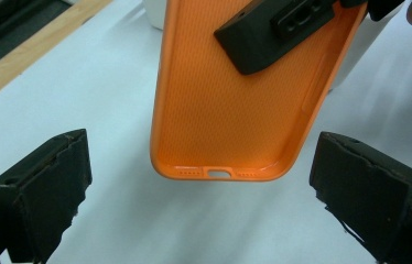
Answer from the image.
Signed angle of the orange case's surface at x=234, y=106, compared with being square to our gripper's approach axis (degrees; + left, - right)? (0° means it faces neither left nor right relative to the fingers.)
-7
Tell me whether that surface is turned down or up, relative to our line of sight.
down
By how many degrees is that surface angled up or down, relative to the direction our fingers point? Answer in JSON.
{"direction": "down", "degrees": 9}
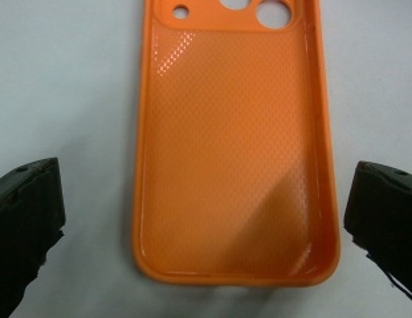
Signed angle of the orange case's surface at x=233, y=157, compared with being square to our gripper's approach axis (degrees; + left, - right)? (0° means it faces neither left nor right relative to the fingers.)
0
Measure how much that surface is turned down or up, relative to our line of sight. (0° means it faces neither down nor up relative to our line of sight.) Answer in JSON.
{"direction": "up", "degrees": 14}
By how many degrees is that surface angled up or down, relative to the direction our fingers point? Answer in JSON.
{"direction": "up", "degrees": 31}
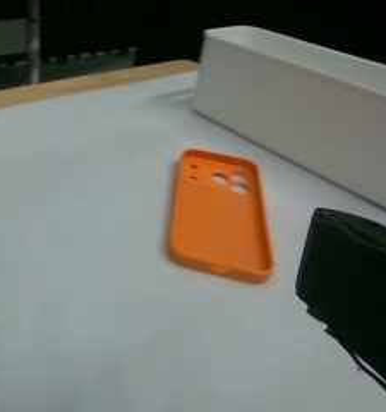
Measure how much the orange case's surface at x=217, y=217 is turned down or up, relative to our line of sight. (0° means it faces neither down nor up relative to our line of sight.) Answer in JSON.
{"direction": "up", "degrees": 52}
